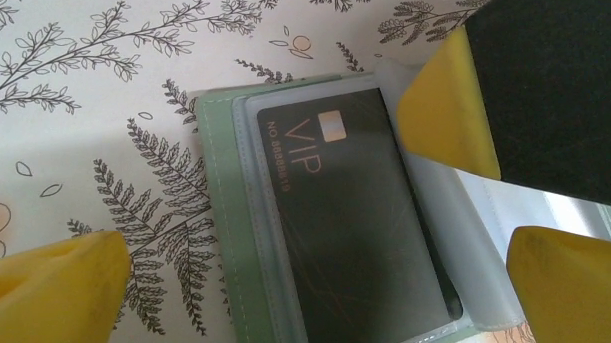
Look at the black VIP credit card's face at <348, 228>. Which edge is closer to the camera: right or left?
Left.

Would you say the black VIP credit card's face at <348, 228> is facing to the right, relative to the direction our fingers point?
Yes.

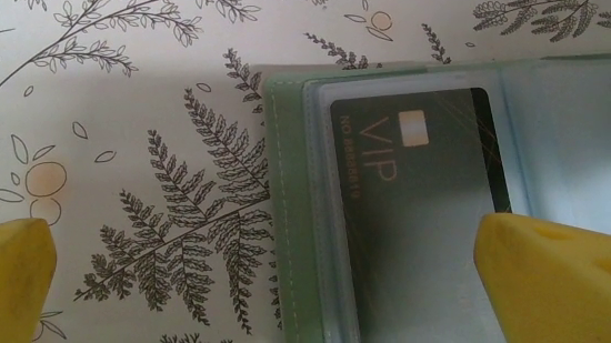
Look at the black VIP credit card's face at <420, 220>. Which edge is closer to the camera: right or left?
Left.

